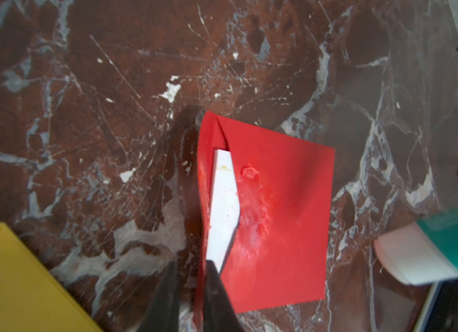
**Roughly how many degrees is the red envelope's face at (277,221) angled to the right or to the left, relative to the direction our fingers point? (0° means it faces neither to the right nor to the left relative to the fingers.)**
25 degrees right

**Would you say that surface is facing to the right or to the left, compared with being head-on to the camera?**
Right

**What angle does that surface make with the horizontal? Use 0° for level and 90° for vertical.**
1 degree

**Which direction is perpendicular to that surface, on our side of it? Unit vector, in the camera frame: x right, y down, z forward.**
[0.56, -0.03, -0.83]

